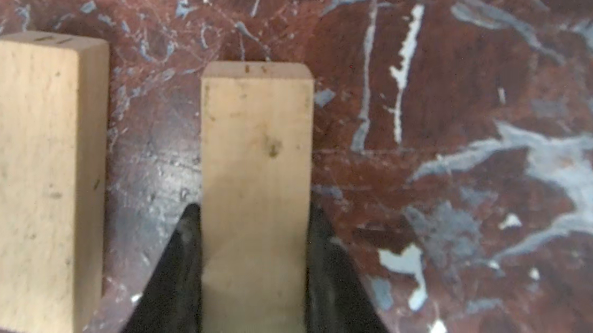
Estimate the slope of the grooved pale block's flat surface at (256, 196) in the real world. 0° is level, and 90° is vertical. 9 deg
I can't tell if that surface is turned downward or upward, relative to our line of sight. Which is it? Downward
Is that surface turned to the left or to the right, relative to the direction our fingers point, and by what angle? To the left by 1 deg
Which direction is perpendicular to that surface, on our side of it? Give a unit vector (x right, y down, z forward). [0.12, 0.44, -0.89]
